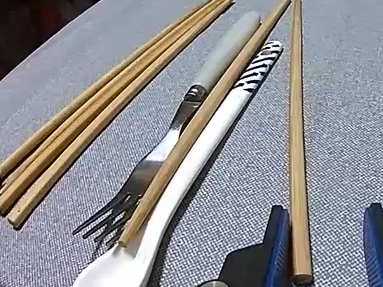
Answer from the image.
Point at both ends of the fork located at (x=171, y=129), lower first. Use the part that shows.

(x=97, y=251) and (x=256, y=12)

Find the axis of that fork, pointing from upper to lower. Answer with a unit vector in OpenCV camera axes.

[-0.44, 0.71, -0.55]

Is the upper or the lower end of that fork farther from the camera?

Upper.

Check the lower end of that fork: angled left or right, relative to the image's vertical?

Left.

